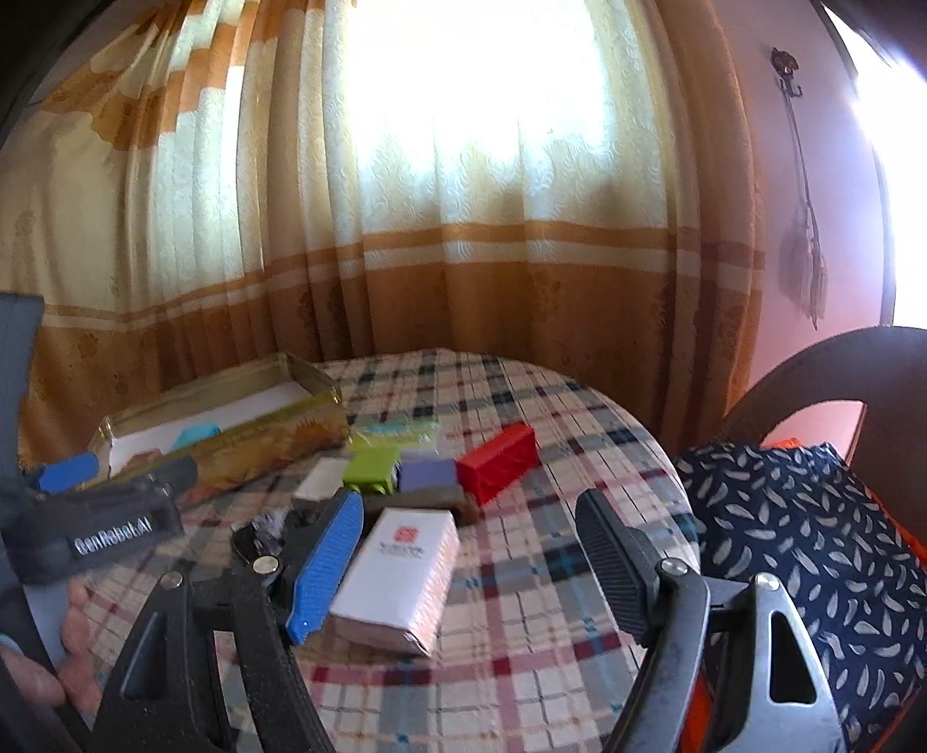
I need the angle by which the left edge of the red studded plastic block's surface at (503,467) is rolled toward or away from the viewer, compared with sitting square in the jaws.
Toward the viewer by 42°
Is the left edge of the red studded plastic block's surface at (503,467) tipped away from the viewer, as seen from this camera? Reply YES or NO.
NO
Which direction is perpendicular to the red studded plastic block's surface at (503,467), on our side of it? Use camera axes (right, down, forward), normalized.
x=0.67, y=0.05, z=-0.74
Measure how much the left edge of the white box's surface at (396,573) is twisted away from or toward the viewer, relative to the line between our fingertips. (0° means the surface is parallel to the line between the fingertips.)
Away from the viewer by 6°
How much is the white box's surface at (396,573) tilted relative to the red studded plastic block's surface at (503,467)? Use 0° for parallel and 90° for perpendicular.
82°
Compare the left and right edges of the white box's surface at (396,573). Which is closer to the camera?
The right edge
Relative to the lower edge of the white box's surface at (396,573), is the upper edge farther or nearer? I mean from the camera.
Farther
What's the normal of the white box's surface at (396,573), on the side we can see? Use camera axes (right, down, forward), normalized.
x=-0.11, y=-0.93, z=-0.34
